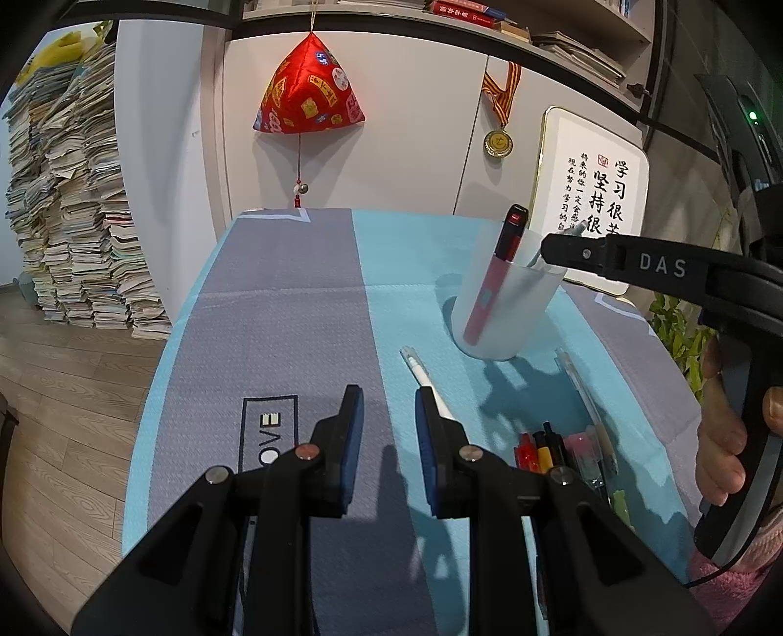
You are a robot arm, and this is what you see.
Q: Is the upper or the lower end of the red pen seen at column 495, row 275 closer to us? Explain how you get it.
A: Ends: upper column 521, row 206; lower column 467, row 343
Axis, lower to upper (right, down, forward): x=0.10, y=-0.70, z=-0.71
Result: Upper.
